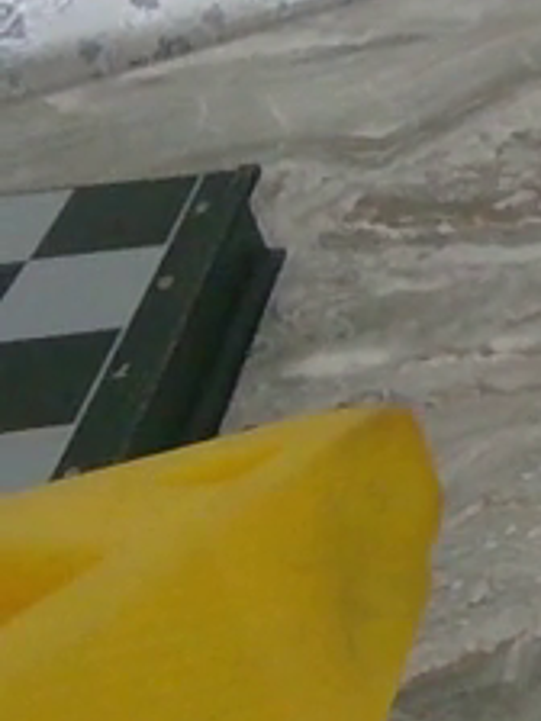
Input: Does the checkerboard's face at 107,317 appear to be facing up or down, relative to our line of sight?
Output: up
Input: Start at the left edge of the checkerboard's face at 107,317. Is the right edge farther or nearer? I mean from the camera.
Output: nearer
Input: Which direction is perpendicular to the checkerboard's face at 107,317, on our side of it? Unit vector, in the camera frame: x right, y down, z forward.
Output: (-0.26, -0.73, -0.63)
